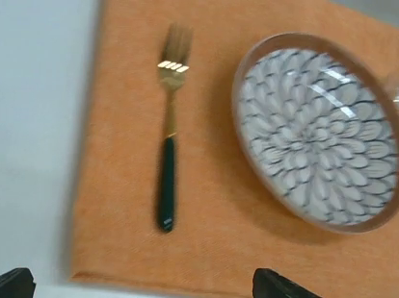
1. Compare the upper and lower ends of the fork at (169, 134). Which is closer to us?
lower
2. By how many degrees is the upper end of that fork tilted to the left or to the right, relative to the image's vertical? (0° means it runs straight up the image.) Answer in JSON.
{"direction": "right", "degrees": 3}
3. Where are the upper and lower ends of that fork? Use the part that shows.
(175, 24) and (165, 232)
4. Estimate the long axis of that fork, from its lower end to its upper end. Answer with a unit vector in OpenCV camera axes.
[0.01, -0.86, 0.51]
